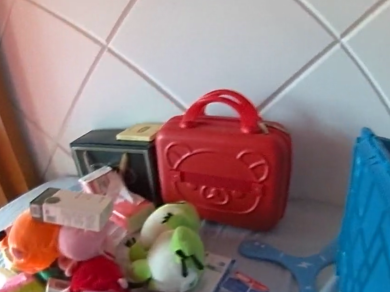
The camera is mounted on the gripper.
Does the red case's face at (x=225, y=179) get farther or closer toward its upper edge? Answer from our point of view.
closer

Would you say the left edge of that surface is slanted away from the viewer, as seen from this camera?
yes

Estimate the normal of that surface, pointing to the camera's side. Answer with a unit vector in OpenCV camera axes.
x=-0.37, y=0.32, z=-0.87

